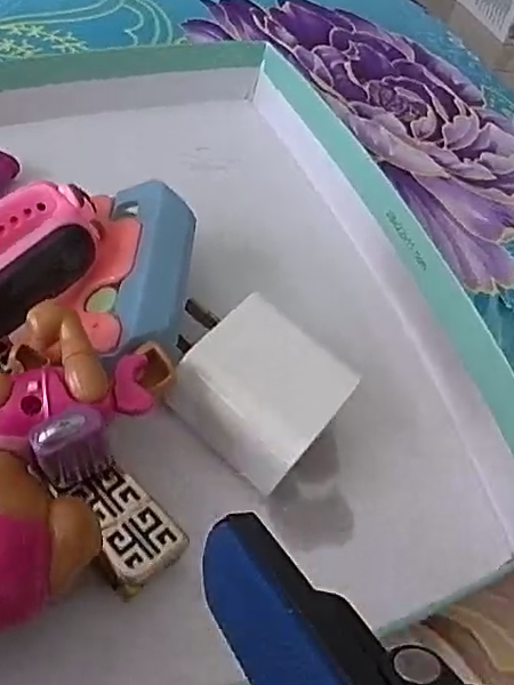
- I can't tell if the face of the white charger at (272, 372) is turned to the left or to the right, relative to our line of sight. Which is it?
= Right.
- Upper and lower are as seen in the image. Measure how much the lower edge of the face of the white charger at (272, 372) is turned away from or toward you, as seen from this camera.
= 33° toward.
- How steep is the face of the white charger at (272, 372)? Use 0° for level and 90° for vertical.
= 1°.
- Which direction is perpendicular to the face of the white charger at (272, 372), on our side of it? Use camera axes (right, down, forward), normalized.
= (0.27, -0.56, -0.78)
